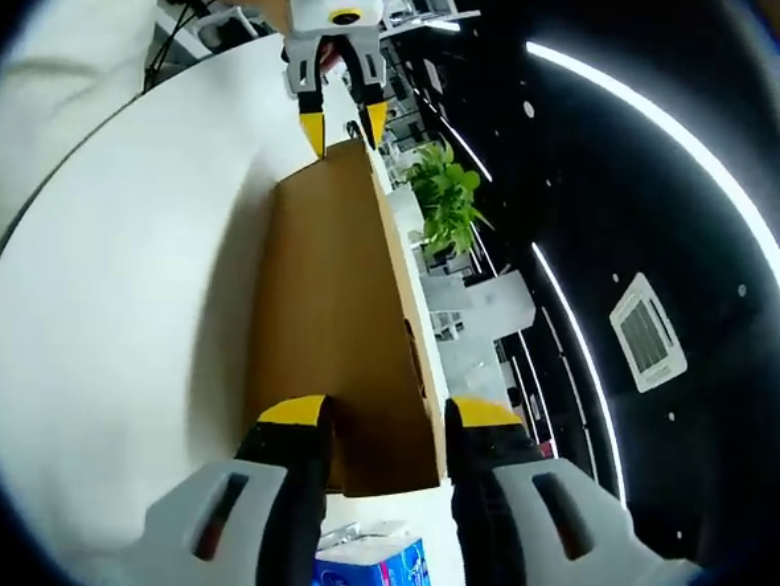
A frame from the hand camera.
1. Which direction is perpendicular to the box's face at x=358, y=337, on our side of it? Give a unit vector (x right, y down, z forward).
x=-0.38, y=-0.50, z=-0.78
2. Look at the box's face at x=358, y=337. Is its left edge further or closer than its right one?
further
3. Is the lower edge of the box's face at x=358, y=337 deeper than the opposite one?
no
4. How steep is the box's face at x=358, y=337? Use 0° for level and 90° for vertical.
88°
